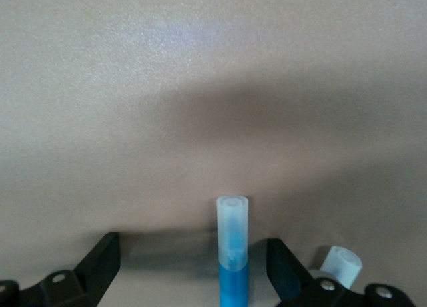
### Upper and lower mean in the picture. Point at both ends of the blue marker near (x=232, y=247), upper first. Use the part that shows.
(x=230, y=196) and (x=235, y=306)

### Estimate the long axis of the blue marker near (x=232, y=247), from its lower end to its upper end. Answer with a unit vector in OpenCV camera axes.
[-0.05, -0.98, -0.17]

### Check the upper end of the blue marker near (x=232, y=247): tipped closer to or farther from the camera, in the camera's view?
closer to the camera

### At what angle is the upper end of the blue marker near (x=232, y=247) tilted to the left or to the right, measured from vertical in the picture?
to the left by 2°

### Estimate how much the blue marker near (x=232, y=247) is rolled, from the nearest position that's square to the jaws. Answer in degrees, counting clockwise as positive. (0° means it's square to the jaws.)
-2

